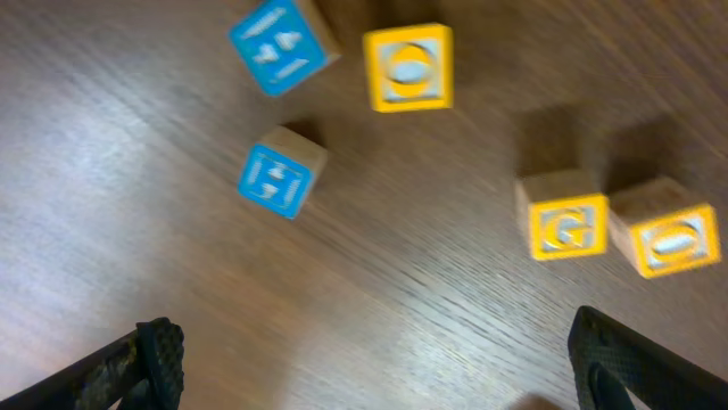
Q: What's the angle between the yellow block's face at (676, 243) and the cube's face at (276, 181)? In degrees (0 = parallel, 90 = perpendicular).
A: 1°
